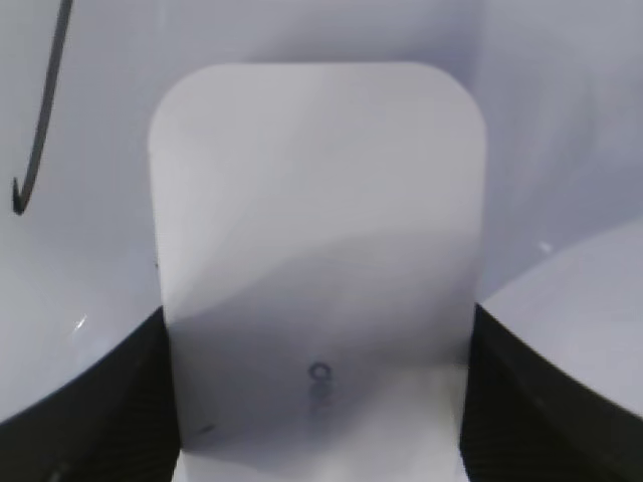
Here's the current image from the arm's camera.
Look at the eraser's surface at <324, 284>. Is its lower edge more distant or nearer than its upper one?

more distant

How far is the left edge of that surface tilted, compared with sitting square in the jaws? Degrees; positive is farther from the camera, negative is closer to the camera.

1

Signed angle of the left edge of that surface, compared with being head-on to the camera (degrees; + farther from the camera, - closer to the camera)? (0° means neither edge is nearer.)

0

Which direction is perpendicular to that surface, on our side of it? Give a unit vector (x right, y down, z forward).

(0.00, 0.27, -0.96)

